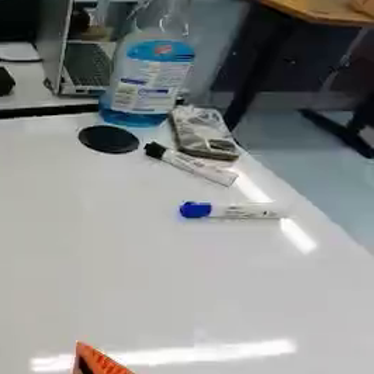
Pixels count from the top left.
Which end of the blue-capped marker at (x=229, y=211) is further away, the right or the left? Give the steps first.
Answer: Ends: right (x=285, y=211); left (x=180, y=210)
Axis, left to right (right, down, forward): x=0.78, y=0.07, z=0.62
Result: Right
